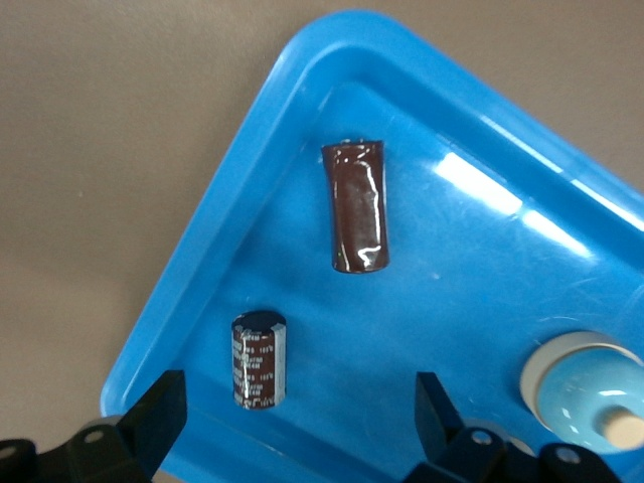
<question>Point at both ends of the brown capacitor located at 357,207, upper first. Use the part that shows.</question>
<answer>352,140 and 363,272</answer>
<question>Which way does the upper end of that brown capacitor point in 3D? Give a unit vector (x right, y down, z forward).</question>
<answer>(-0.10, -0.97, -0.22)</answer>
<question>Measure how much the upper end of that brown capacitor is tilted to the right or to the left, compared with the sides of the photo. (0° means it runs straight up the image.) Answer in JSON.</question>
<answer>{"direction": "left", "degrees": 5}</answer>
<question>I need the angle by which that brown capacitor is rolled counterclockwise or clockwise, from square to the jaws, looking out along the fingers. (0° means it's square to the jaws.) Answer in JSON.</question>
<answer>{"direction": "CCW", "degrees": 5}</answer>
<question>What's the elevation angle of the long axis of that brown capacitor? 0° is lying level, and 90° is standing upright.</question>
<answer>2°</answer>
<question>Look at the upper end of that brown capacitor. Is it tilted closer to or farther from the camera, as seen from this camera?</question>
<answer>closer</answer>
